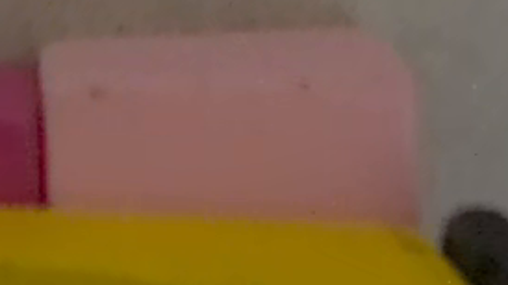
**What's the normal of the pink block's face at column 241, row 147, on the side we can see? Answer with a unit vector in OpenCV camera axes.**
[0.20, 0.20, -0.96]

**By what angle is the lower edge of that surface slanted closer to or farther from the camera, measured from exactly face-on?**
farther from the camera by 12 deg

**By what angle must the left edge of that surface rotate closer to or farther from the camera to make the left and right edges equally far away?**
turn it farther from the camera by 11 deg

